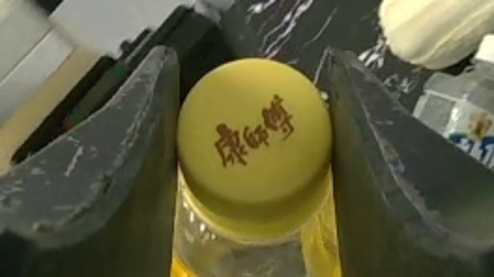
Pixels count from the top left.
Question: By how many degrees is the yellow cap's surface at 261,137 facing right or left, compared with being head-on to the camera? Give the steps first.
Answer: Normal (right, down, forward): [0.01, -0.21, -0.98]
Result: 2 degrees right

